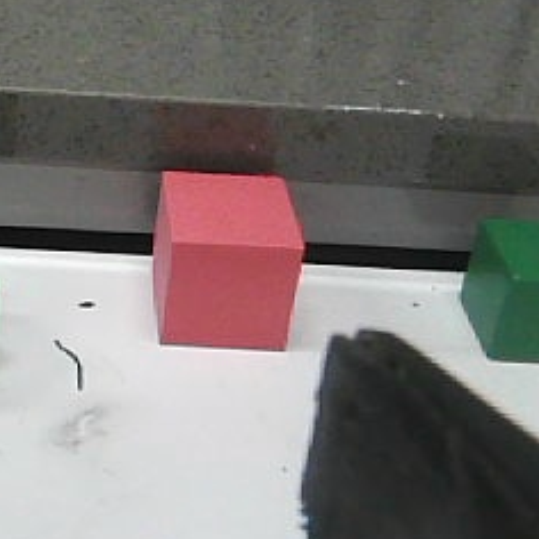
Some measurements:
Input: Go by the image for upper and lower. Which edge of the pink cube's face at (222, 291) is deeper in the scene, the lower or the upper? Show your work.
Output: Normal (right, down, forward): (0.12, 0.60, -0.79)
Result: lower
